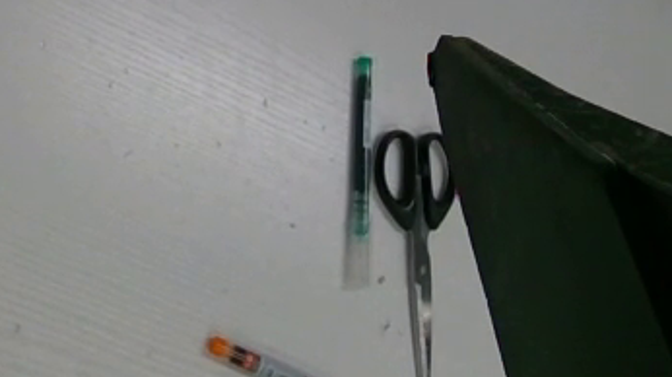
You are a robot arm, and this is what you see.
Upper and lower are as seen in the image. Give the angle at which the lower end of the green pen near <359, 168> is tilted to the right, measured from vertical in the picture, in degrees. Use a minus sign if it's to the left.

-1

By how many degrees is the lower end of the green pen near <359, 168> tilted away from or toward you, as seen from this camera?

4° toward

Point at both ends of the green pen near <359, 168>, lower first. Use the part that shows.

<356, 287> and <362, 57>

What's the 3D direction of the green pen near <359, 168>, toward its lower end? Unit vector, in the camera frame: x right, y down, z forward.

x=-0.05, y=1.00, z=-0.04

